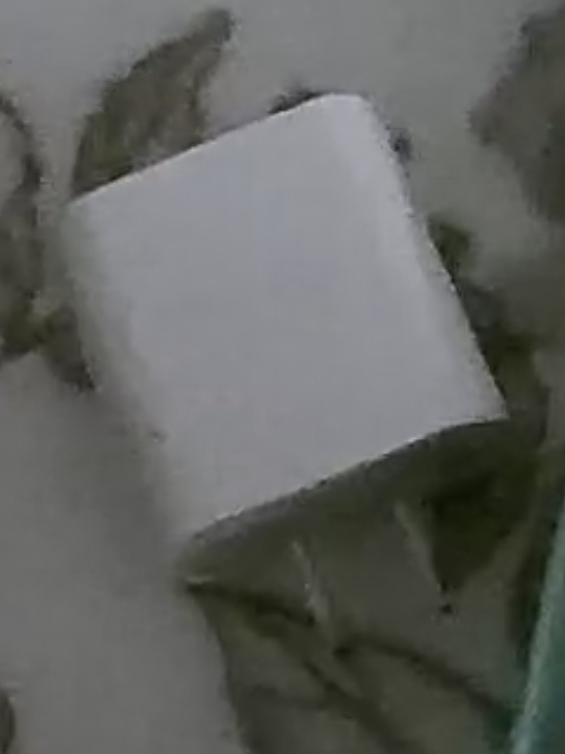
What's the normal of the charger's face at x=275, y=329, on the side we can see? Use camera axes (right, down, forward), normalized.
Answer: x=-0.17, y=-0.29, z=-0.94
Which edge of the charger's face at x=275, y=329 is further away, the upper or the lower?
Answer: The upper edge
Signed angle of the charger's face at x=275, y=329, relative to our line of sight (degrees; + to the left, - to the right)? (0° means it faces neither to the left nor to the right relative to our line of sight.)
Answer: 10
